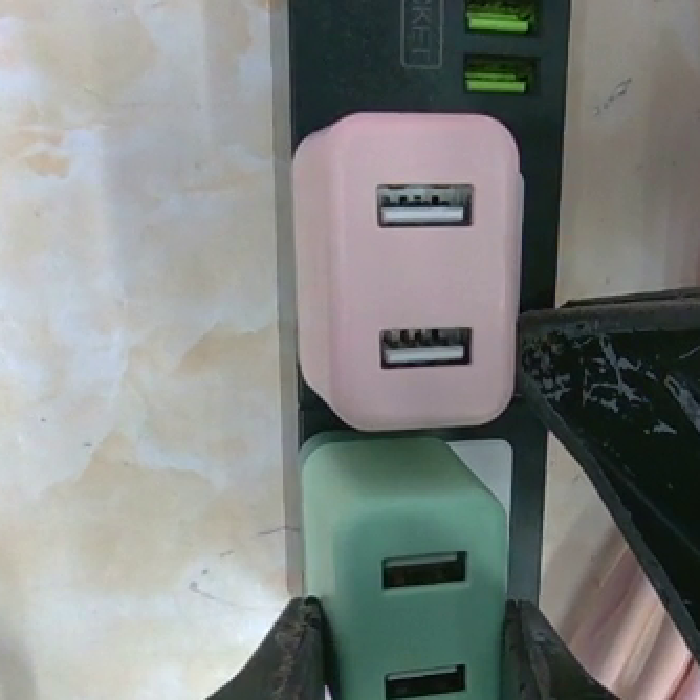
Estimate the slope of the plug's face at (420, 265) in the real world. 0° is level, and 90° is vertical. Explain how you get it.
Normal (right, down, forward): x=0.16, y=0.14, z=-0.98
Up: x=0.15, y=0.13, z=-0.98
Result: 1 deg
